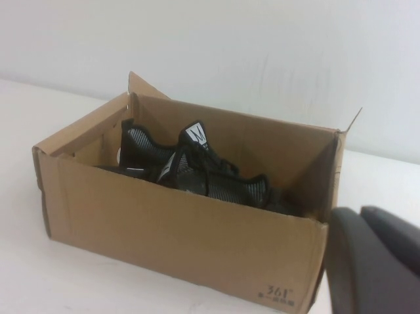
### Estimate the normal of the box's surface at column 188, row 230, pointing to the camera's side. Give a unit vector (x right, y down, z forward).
x=-0.34, y=0.46, z=-0.82

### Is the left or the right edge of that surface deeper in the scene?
The left edge

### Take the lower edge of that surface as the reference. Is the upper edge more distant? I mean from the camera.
Nope

